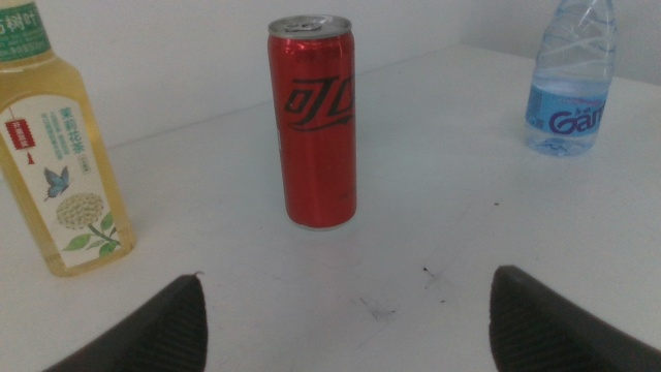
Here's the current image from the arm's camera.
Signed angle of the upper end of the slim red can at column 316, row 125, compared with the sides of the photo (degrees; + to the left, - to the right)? 3
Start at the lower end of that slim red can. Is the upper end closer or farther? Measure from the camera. closer
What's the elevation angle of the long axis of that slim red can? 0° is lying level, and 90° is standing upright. 85 degrees
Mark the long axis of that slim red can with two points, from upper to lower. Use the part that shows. column 310, row 15 and column 322, row 228
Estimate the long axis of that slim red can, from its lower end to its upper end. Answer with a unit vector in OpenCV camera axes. (-0.03, -0.81, -0.59)
